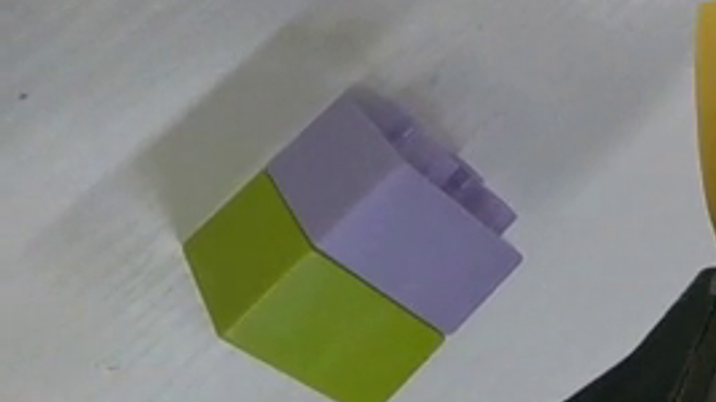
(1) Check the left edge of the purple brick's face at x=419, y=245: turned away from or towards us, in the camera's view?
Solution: Towards
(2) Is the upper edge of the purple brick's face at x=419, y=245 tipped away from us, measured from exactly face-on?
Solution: No
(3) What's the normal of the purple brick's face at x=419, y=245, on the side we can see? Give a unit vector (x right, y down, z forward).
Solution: x=0.27, y=0.37, z=-0.89
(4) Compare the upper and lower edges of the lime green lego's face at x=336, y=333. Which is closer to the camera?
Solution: Upper
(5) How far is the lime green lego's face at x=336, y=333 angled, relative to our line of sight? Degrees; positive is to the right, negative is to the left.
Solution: 15
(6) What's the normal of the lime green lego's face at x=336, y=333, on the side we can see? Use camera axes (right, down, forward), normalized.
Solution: x=0.22, y=0.46, z=-0.86
